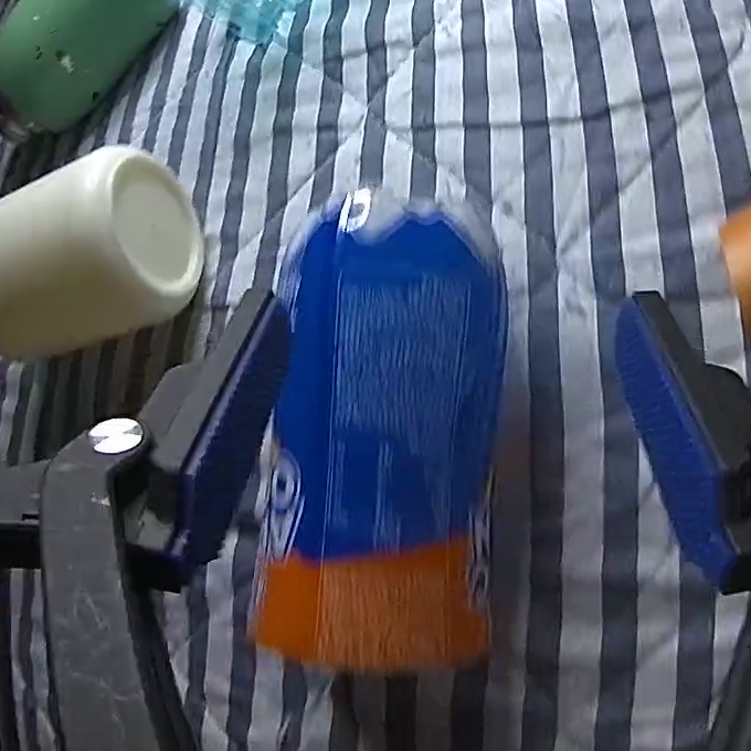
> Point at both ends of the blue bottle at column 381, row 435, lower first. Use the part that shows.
column 367, row 677 and column 399, row 189
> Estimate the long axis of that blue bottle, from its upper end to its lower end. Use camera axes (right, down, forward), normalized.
[-0.08, 0.99, -0.09]
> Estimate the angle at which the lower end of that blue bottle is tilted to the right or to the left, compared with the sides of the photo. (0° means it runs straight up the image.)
4° left
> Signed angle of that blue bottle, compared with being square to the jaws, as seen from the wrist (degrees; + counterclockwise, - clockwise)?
-4
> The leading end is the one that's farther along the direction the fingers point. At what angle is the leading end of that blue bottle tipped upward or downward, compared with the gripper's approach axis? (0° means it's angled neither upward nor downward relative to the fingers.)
49° up
